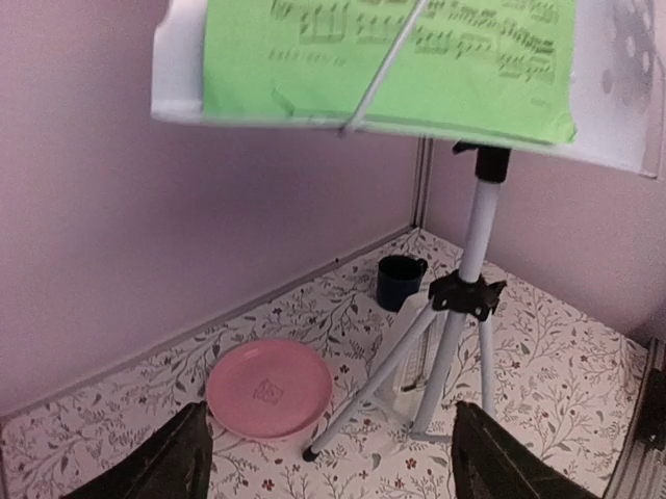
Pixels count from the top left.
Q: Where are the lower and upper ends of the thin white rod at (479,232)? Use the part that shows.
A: (467,281) and (490,181)
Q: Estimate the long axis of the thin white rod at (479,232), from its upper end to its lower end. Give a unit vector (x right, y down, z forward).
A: (0.02, 0.83, 0.56)
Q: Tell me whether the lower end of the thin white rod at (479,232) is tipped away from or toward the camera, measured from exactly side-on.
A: Away
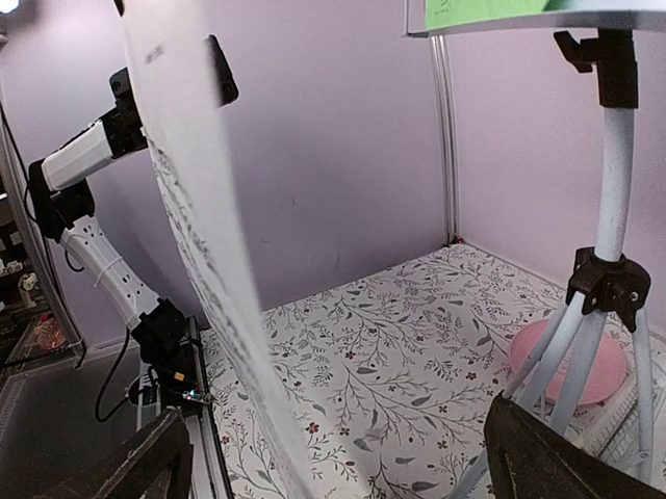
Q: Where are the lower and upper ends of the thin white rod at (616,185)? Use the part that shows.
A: (606,260) and (619,108)
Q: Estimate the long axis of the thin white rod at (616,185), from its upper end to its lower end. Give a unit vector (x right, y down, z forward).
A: (0.14, 0.91, 0.39)
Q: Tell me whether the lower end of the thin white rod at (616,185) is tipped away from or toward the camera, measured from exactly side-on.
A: Away
